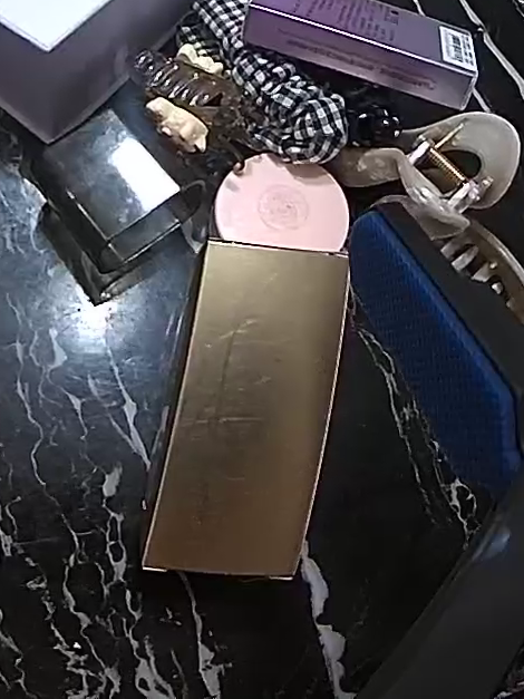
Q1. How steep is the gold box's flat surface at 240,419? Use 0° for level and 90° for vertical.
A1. 12°

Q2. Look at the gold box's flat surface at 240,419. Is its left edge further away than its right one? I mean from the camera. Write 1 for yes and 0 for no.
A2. 0

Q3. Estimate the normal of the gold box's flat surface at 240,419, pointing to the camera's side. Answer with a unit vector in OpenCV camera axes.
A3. [0.20, -0.01, -0.98]

